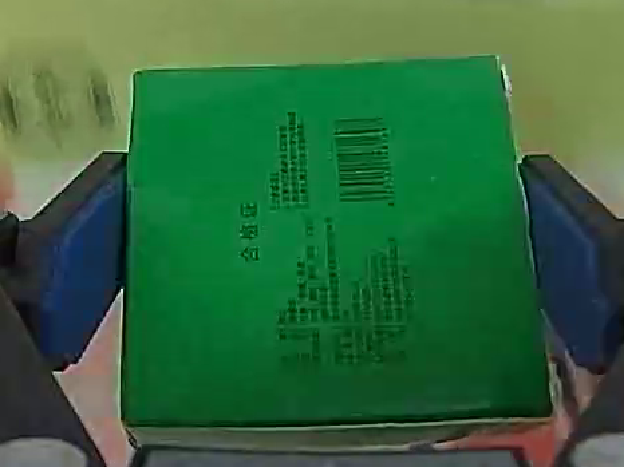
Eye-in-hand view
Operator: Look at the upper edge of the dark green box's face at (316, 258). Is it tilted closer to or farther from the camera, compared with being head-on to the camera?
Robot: Farther from the camera
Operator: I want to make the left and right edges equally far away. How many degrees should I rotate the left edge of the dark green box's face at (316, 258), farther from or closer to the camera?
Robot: Turn it closer to the camera by 2 degrees
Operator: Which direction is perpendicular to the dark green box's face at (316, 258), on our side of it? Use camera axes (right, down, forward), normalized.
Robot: (-0.04, -0.46, -0.88)
